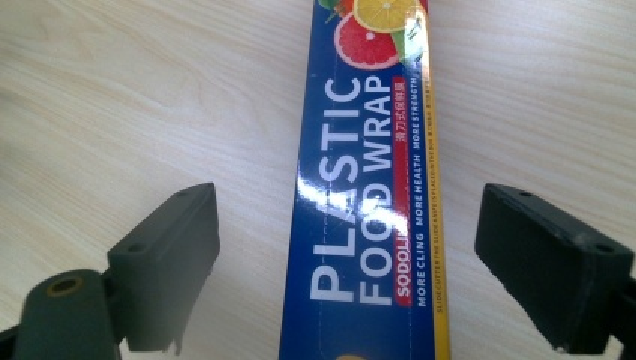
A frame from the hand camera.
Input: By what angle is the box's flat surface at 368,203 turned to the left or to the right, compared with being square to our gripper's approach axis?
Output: Left by 8°
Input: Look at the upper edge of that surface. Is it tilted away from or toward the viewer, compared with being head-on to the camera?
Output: Away
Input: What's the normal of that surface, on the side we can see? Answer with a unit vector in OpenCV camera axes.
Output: [-0.10, -0.36, -0.93]
